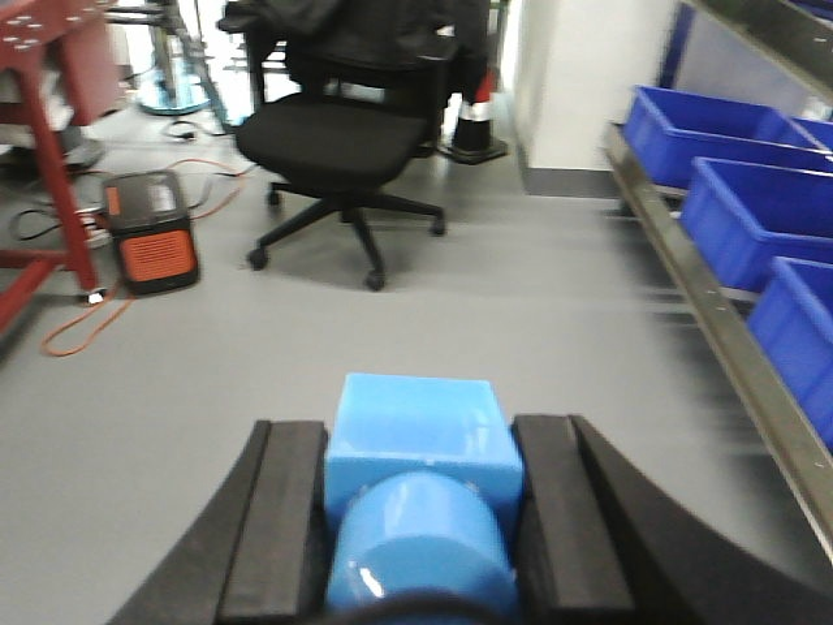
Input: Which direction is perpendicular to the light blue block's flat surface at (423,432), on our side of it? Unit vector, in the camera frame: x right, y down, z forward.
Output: [0.08, -0.90, -0.43]
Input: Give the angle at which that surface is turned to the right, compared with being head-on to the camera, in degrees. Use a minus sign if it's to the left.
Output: 8
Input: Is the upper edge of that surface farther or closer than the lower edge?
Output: Farther
